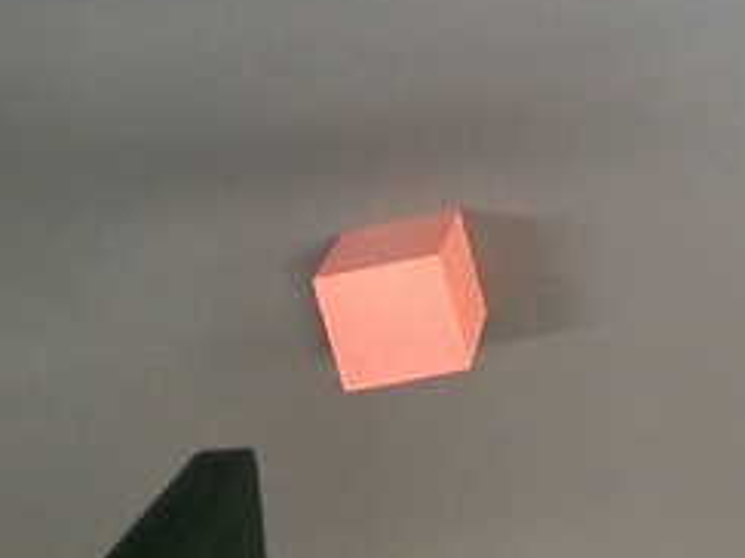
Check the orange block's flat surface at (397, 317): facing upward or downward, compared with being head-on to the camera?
Down

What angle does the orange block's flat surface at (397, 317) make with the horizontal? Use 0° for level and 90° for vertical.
1 degree

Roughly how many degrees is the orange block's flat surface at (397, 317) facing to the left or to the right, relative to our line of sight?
Left by 12 degrees

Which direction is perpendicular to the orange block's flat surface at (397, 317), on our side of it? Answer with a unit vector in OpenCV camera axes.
x=-0.21, y=0.41, z=-0.89

